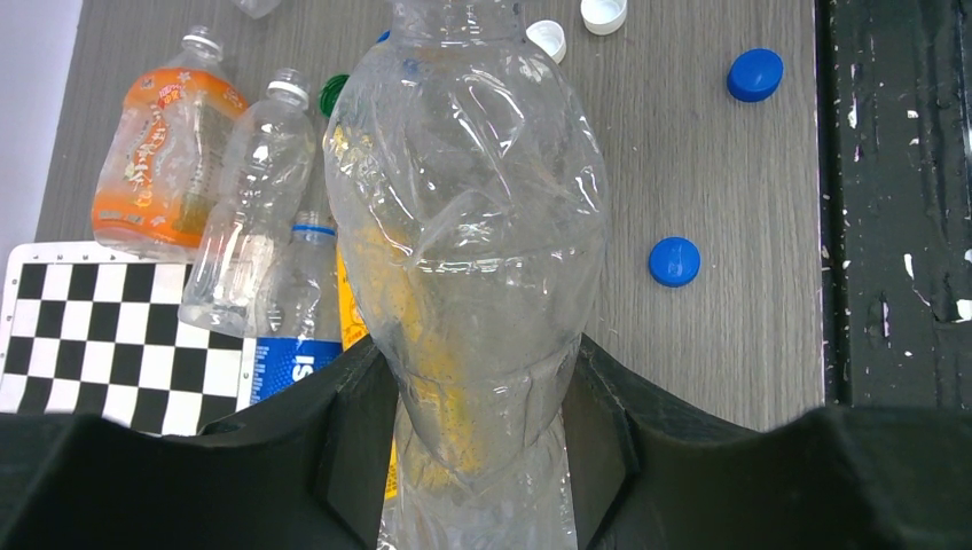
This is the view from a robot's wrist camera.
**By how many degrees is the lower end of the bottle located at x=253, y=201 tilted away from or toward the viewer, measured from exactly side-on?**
Toward the viewer by 12°.

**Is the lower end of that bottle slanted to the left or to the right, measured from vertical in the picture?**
To the left.

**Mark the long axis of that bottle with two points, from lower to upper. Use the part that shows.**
x=207, y=330 and x=300, y=73

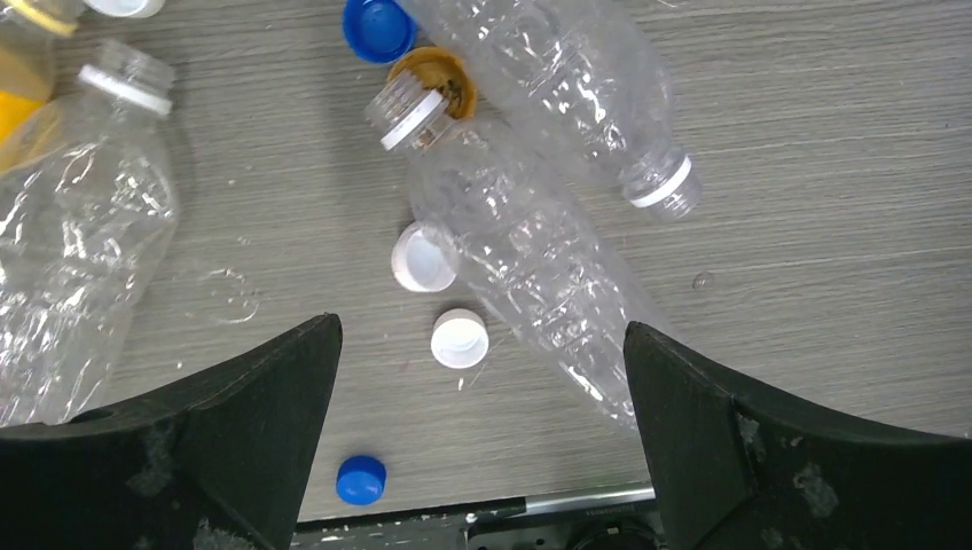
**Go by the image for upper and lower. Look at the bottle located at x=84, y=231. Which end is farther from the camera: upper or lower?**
The lower end.

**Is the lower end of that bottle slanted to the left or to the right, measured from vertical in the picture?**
To the left.

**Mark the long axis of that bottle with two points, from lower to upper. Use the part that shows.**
x=41, y=425 and x=124, y=45

